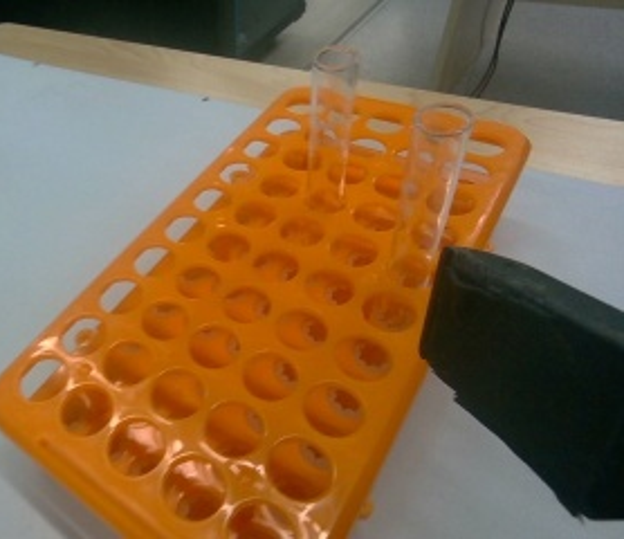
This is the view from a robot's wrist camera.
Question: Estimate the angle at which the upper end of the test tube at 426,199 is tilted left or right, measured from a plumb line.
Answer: Left by 4°

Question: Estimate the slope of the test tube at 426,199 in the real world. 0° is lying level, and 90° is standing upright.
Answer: 81°

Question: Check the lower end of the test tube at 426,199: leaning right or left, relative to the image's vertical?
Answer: Left

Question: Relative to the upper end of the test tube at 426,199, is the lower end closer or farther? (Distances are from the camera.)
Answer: Farther

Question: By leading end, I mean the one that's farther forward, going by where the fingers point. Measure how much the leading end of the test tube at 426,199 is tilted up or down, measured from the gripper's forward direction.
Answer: Down by 55°

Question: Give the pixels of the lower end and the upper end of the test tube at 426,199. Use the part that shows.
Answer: 408,286 and 446,104

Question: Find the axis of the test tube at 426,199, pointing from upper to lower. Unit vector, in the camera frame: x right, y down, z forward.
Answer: x=0.04, y=0.57, z=0.82

